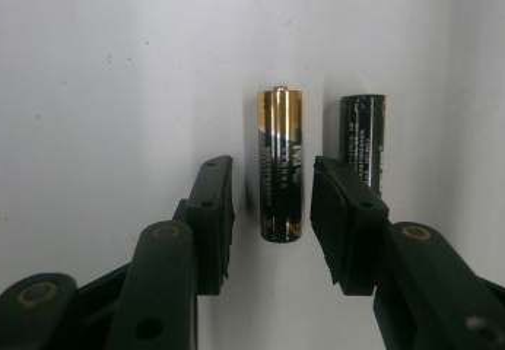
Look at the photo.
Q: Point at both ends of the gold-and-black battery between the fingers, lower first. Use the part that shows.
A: (281, 242) and (279, 86)
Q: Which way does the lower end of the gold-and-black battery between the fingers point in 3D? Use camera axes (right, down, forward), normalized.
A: [0.03, 0.98, 0.19]
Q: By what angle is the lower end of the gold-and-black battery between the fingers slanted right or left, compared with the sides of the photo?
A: Right by 1 degree.
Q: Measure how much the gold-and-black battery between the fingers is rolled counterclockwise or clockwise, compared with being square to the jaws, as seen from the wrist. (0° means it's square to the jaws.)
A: Counterclockwise by 2 degrees.
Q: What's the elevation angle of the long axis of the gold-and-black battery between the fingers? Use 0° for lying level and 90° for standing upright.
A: 0 degrees.
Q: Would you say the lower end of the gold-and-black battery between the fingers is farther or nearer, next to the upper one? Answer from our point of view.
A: Farther.
